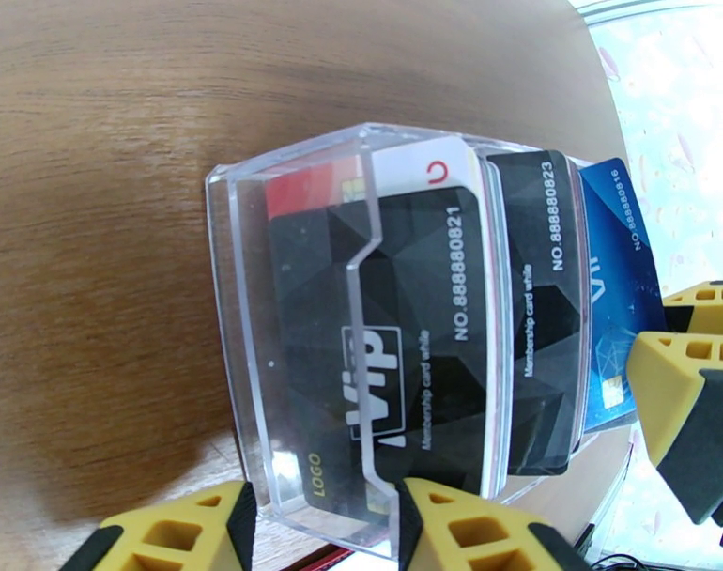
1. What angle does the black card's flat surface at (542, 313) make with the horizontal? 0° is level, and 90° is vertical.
45 degrees
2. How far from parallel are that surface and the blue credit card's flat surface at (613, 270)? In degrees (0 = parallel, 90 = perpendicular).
7 degrees
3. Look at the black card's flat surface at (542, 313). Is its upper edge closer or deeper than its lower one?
closer
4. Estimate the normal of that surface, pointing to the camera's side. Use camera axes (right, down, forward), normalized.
(-0.12, 0.11, -0.99)
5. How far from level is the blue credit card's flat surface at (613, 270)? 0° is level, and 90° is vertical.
51 degrees
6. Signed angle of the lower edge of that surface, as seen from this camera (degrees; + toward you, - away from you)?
-3
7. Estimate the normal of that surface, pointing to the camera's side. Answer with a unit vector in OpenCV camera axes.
(-0.23, 0.08, -0.97)
